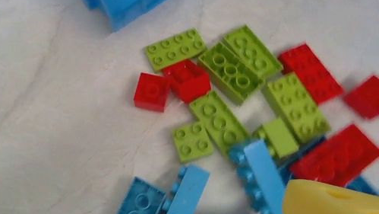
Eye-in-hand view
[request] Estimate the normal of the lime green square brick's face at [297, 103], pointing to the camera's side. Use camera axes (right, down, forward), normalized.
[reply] x=0.08, y=-0.32, z=-0.94
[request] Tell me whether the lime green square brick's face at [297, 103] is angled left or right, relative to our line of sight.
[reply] Right.
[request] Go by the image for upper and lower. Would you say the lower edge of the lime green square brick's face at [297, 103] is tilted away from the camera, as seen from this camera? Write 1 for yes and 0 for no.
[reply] 0
